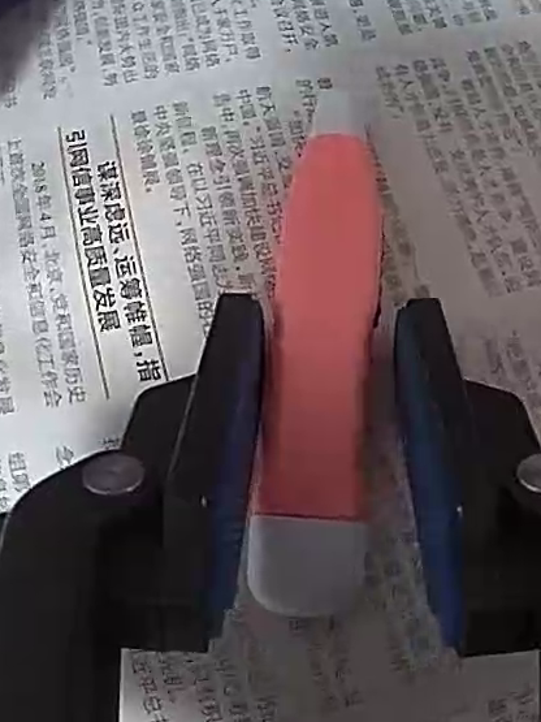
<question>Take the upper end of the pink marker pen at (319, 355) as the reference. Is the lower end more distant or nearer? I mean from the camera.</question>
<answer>Nearer.</answer>
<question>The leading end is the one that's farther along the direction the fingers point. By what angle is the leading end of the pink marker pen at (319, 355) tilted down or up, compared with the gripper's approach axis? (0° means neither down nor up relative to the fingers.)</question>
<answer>43° up.</answer>
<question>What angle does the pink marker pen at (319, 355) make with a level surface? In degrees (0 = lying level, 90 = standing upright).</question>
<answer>1°.</answer>
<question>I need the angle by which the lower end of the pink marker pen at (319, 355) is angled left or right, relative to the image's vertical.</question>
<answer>4° left.</answer>
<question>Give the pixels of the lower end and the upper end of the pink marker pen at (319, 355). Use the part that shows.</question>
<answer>(299, 616) and (339, 91)</answer>
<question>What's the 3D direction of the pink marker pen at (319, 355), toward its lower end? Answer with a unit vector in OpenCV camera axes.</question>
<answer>[-0.10, 0.97, -0.24]</answer>
